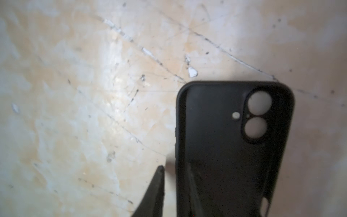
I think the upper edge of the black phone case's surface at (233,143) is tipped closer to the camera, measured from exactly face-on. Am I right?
yep
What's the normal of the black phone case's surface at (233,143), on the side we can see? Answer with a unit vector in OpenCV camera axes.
[-0.06, 0.24, -0.97]
